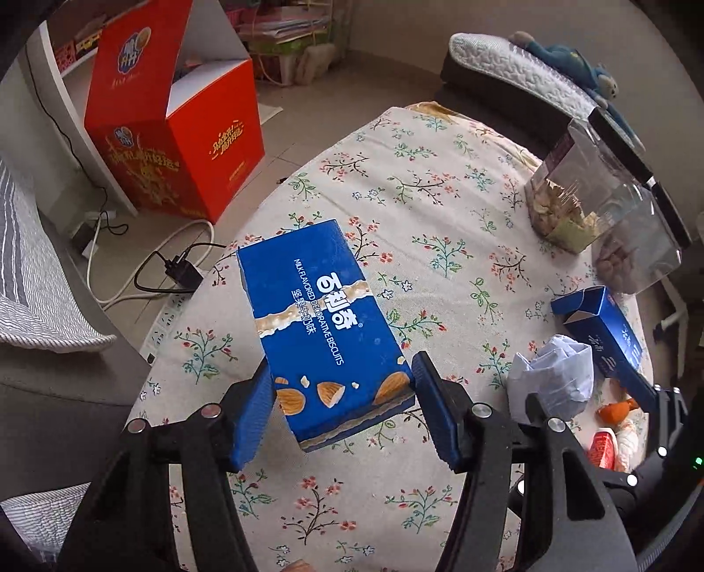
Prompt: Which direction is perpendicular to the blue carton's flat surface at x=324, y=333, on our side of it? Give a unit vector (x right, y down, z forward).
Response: (0.08, -0.47, -0.88)

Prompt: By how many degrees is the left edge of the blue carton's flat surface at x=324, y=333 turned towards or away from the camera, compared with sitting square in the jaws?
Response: 3° towards the camera

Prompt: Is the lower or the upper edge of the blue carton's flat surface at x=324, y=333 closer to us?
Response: The lower edge

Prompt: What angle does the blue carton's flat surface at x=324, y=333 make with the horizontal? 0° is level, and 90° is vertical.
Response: 4°

